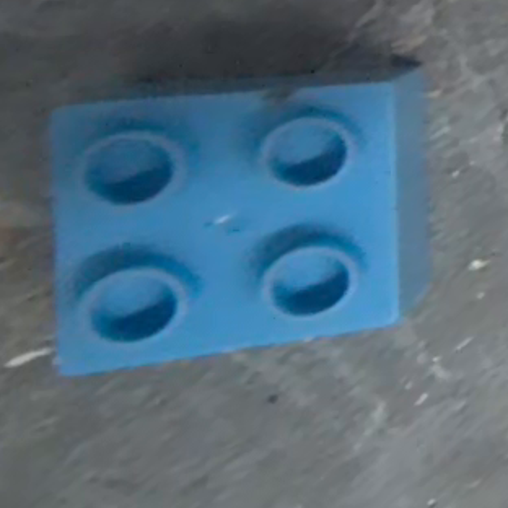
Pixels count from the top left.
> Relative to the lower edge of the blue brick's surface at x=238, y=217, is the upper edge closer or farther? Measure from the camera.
closer
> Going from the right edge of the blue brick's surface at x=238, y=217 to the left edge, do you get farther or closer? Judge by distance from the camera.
farther
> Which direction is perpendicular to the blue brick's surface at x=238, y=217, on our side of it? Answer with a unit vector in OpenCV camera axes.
[-0.24, 0.20, -0.95]
